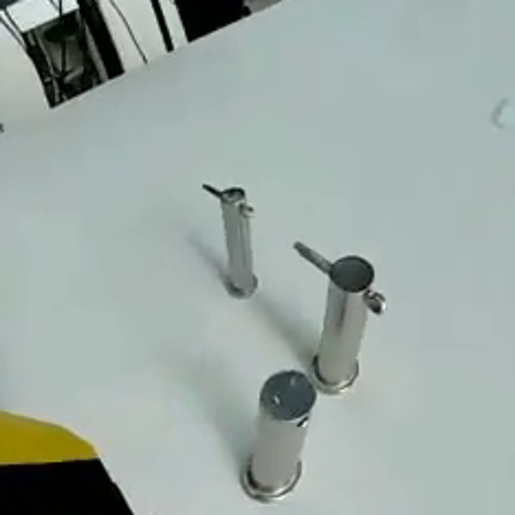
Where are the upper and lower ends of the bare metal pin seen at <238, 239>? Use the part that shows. <231, 181> and <241, 298>
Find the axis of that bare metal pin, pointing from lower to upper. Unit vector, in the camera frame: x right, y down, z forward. [-0.04, -0.75, -0.66]
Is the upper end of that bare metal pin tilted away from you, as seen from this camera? No.
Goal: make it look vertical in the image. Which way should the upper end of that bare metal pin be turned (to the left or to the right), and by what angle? Turn it 5 degrees right.
